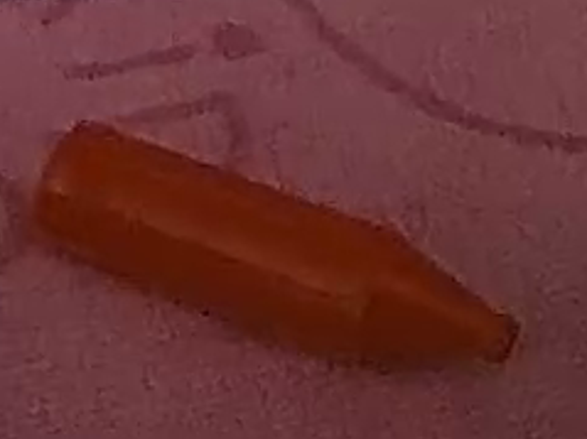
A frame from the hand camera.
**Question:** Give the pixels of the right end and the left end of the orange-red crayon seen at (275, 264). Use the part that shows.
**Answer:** (509, 353) and (42, 169)

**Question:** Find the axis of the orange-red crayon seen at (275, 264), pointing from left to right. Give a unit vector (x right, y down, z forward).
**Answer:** [0.91, 0.36, -0.21]

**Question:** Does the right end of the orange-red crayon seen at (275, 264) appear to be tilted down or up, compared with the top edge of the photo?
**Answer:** down

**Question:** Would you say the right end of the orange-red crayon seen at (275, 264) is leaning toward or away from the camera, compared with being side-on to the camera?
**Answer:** toward

